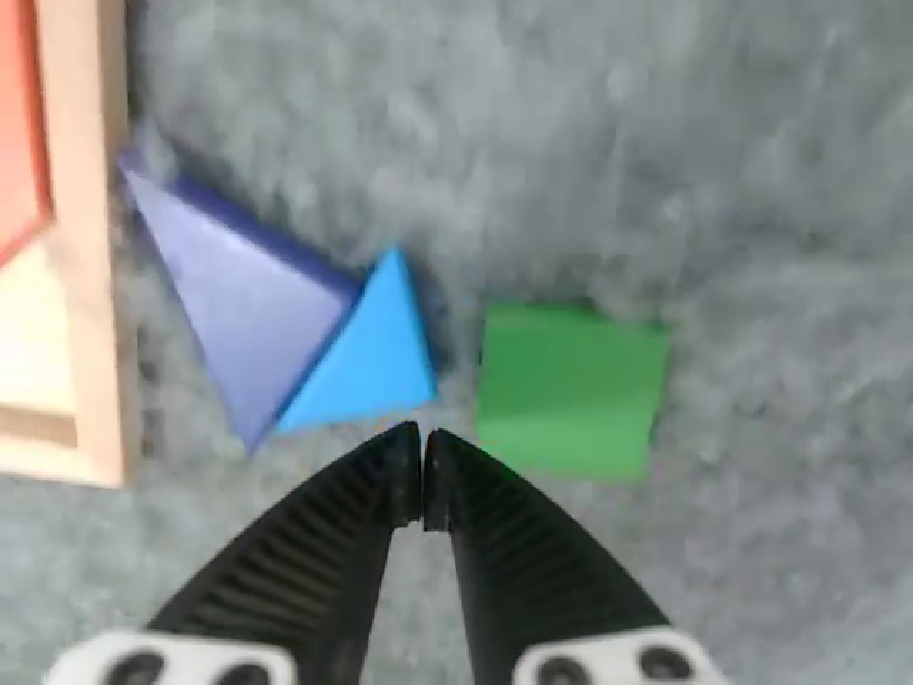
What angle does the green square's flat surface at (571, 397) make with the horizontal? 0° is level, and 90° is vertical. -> 3 degrees.
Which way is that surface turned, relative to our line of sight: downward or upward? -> Down.
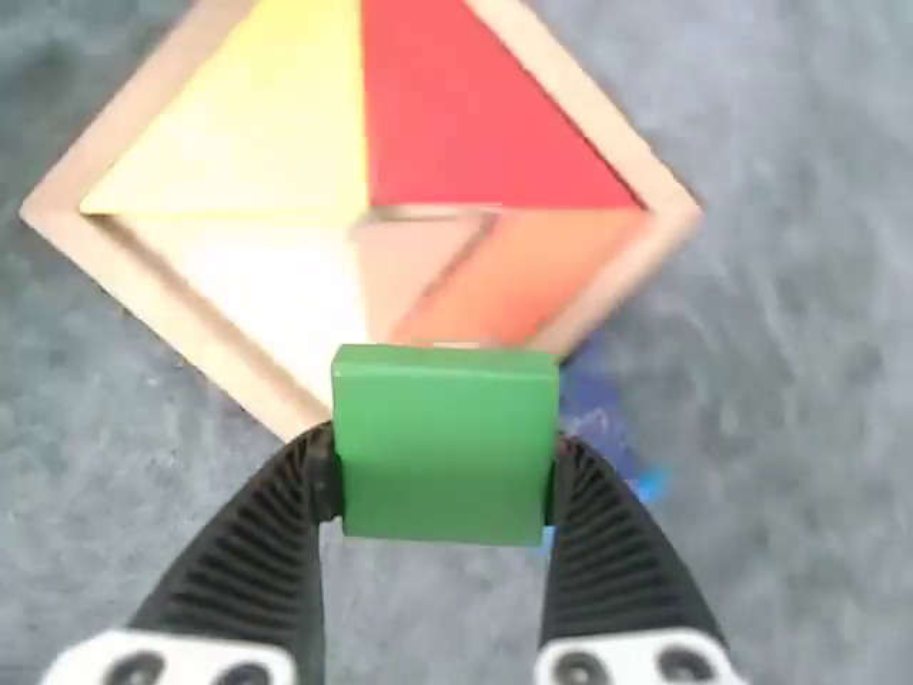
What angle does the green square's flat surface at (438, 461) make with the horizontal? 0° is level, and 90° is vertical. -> 12 degrees.
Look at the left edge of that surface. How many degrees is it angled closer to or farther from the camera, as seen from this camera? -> 7 degrees farther.
